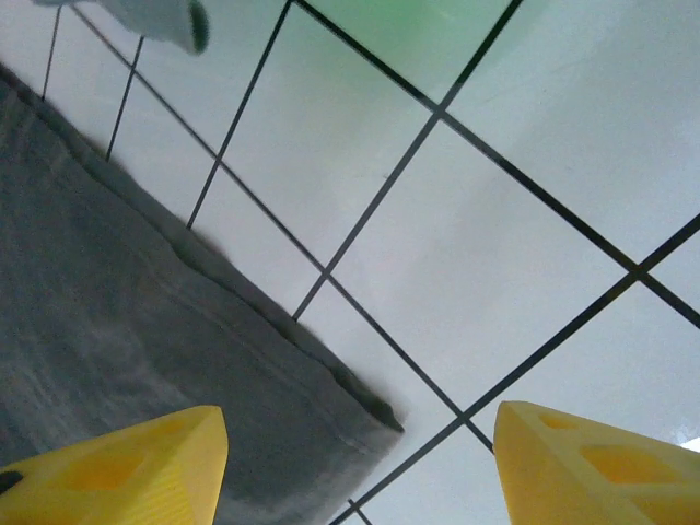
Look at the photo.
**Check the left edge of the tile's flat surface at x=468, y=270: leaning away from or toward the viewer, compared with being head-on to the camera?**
away from the viewer

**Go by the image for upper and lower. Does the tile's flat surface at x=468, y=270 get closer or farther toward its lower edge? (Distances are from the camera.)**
farther

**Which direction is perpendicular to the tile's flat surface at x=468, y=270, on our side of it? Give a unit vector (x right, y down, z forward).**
x=-0.53, y=0.18, z=-0.83

